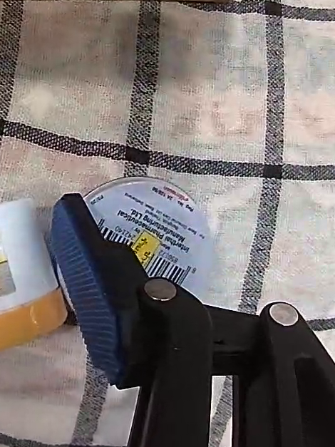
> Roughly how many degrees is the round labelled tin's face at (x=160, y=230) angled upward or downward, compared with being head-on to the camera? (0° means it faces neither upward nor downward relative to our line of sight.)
downward by 7 degrees
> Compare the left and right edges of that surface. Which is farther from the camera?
the right edge
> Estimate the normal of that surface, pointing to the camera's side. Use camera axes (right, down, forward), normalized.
x=0.22, y=0.11, z=-0.97
